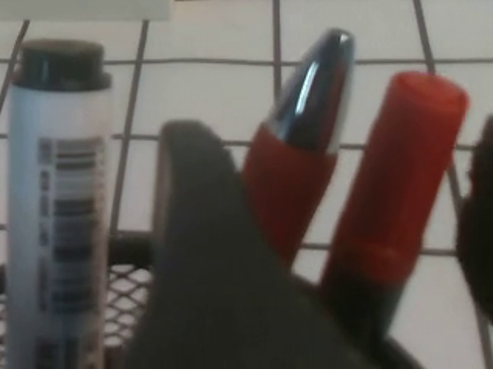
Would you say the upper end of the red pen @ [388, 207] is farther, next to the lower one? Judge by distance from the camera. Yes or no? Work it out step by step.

Ends: upper [435, 75]; lower [339, 341]
Axis, lower to upper (right, down, forward): (0.26, -0.84, -0.48)
Result: No.

